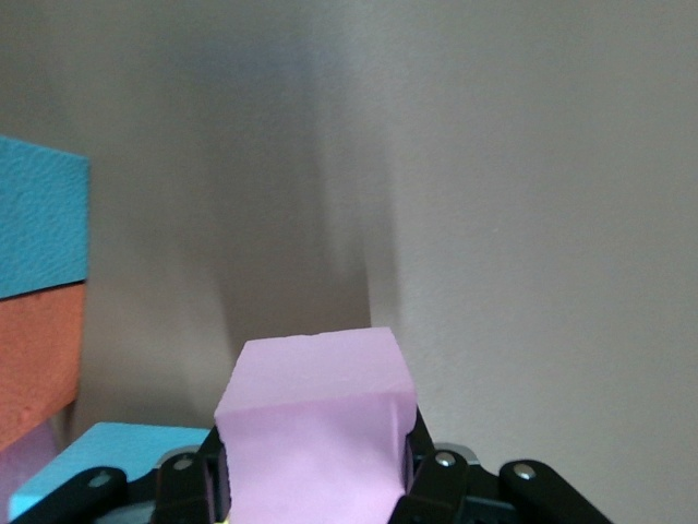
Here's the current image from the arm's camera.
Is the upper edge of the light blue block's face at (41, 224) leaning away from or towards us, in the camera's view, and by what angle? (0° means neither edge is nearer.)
Towards us by 1 deg

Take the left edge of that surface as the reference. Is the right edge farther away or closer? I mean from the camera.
Farther away

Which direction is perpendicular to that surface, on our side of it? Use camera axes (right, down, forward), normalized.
x=1.00, y=0.03, z=0.05

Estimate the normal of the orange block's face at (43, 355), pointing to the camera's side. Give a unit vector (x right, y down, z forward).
x=1.00, y=0.08, z=0.04

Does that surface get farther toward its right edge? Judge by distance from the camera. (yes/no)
Yes

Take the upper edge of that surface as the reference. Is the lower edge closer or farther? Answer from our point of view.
Farther

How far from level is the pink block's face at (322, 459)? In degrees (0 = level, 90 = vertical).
10 deg

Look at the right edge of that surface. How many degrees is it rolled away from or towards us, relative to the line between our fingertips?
Away from us by 4 deg

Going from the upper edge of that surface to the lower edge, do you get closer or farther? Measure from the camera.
Farther

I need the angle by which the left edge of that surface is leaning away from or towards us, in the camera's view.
Towards us by 2 deg

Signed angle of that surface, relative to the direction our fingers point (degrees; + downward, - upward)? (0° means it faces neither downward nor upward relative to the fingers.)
8

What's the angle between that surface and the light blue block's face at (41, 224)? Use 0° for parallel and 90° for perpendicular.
88 deg

